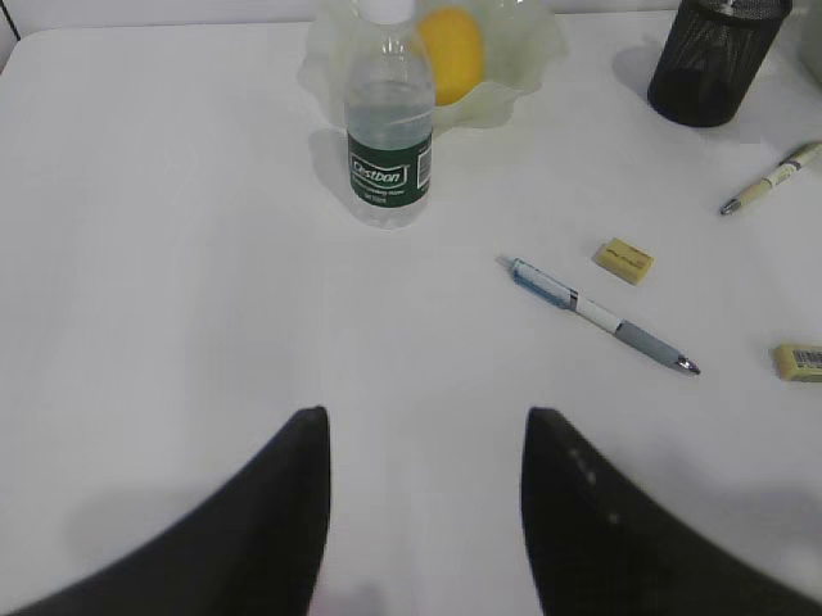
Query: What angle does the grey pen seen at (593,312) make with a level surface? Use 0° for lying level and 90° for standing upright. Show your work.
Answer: Ends: right (698,373); left (498,257)
Axis, left to right (right, down, forward): x=0.78, y=0.51, z=-0.35
Up: x=0.02, y=-0.58, z=-0.81
Result: 0 degrees
